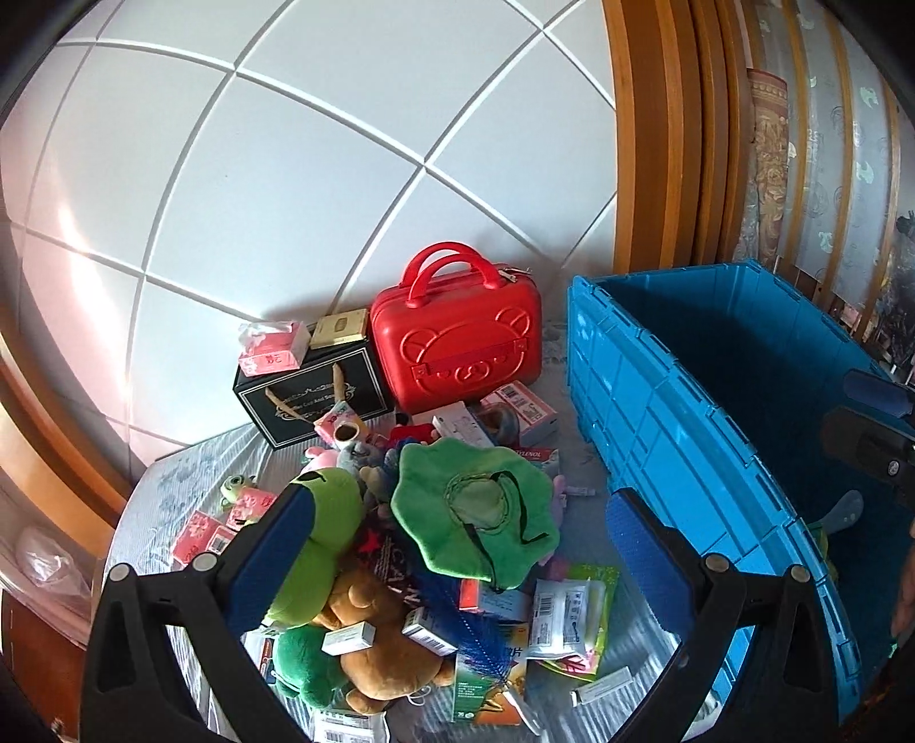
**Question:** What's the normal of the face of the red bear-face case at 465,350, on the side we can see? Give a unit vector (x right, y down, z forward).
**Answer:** [0.24, 0.54, -0.81]

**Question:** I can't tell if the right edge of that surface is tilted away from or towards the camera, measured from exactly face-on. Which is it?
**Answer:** away

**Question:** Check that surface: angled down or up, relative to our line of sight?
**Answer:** down

